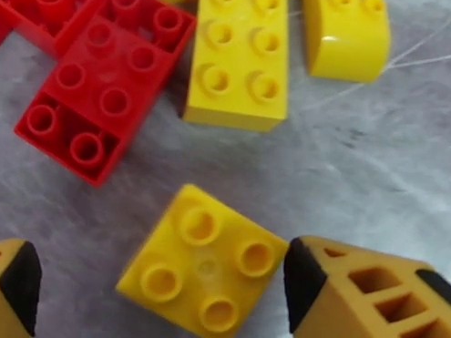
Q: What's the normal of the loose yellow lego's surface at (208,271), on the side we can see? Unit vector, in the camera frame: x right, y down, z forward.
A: [0.23, -0.10, -0.97]
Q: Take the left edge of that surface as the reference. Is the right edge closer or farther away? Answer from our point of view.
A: Farther away.
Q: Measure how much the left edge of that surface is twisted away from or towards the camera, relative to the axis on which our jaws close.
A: Towards by 4 degrees.
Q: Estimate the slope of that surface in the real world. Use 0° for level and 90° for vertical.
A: 2 degrees.
